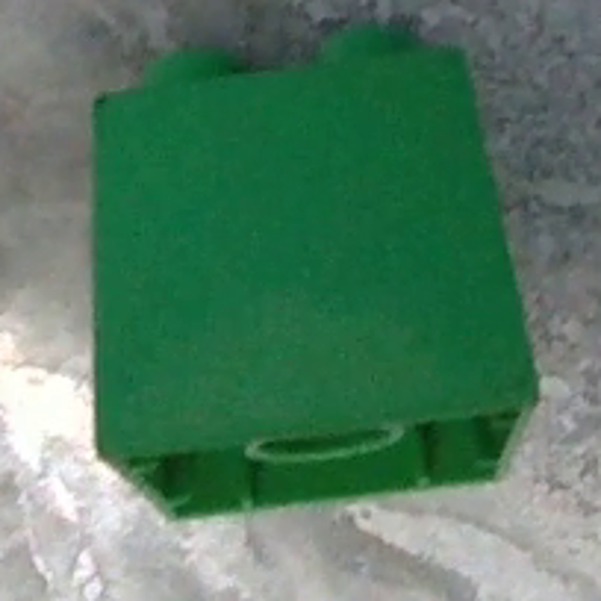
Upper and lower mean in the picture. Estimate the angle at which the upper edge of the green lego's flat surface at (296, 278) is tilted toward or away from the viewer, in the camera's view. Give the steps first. Normal (right, down, forward): [-0.06, -0.31, -0.95]
Result: 19 degrees away
